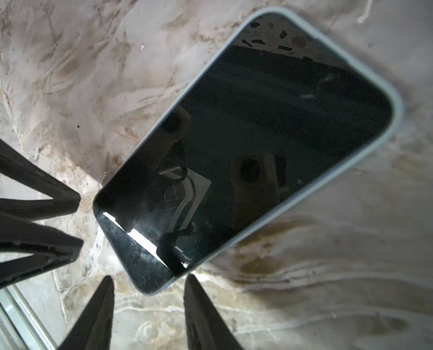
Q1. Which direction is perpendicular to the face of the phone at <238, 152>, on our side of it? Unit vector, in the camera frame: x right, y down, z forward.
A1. [-0.16, 0.03, -0.99]

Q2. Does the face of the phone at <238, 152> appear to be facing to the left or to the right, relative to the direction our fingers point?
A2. to the left

